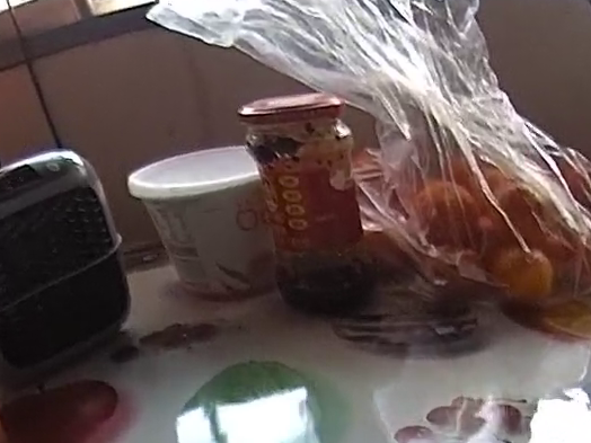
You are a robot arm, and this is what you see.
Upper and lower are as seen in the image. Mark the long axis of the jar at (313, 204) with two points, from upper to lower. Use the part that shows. (289, 95) and (331, 316)
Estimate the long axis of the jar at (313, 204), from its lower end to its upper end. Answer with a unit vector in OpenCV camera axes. [-0.14, -0.94, -0.31]
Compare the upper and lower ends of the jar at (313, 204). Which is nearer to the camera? Upper.
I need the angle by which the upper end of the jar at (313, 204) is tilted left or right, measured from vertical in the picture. 11 deg left.
